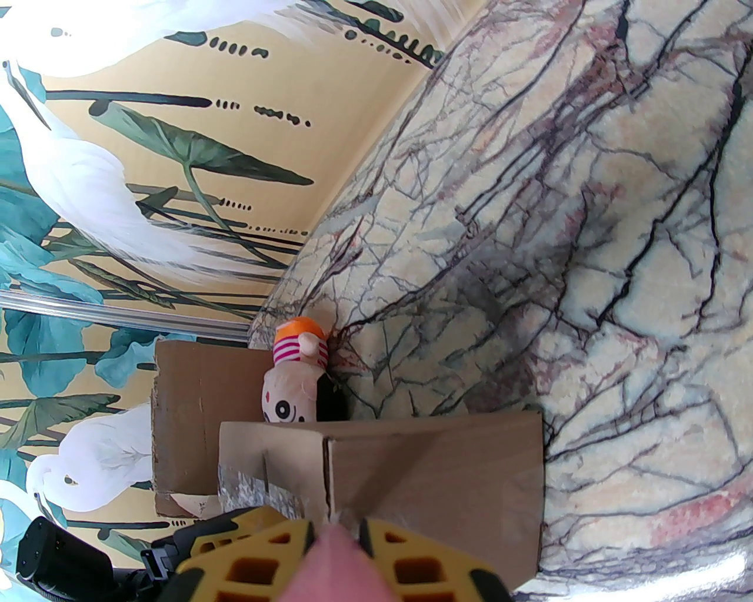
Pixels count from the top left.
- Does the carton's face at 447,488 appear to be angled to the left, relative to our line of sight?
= No.
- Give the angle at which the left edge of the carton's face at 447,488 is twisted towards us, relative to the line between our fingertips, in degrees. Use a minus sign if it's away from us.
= 28
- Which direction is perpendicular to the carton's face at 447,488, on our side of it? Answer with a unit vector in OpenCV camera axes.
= [0.55, -0.21, -0.81]
